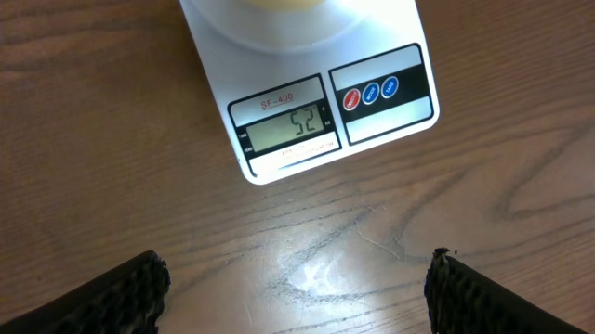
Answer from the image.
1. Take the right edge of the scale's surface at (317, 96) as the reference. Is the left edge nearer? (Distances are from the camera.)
yes
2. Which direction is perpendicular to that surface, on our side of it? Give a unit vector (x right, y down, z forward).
(0.11, 0.19, -0.98)
